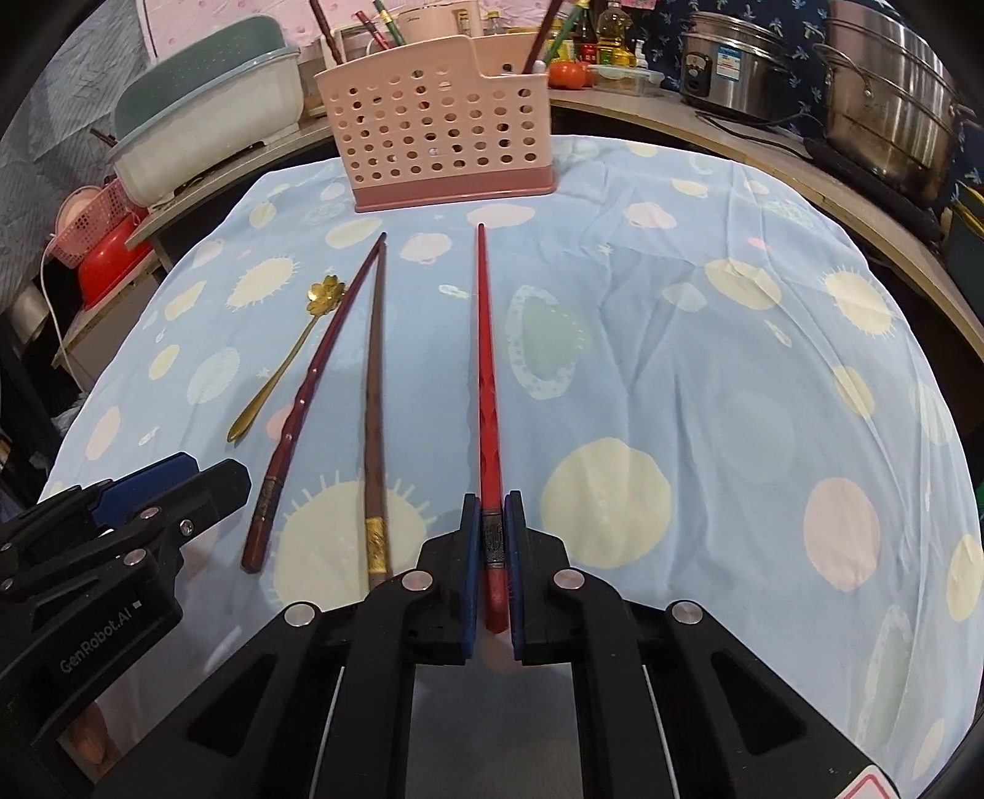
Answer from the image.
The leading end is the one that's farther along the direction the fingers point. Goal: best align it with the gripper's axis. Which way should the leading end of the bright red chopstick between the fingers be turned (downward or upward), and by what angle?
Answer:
turn it down by 38°
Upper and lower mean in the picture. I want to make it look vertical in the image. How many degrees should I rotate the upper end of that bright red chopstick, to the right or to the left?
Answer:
turn it right by 2°
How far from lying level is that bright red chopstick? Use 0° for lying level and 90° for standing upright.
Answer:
2°
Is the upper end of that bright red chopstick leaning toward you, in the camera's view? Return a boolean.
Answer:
false
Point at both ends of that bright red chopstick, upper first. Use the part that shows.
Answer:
(x=480, y=224) and (x=497, y=632)
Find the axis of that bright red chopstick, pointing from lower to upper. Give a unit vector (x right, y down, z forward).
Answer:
(-0.04, -0.78, 0.63)
